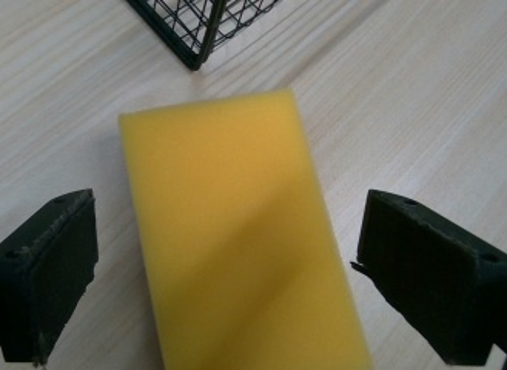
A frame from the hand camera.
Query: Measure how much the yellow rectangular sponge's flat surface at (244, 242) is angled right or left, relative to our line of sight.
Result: 14° right
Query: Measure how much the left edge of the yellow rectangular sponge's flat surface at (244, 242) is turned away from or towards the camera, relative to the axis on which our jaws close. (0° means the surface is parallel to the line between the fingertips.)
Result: 6° towards
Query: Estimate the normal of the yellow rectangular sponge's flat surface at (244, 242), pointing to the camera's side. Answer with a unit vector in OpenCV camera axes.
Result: x=0.26, y=-0.20, z=-0.94
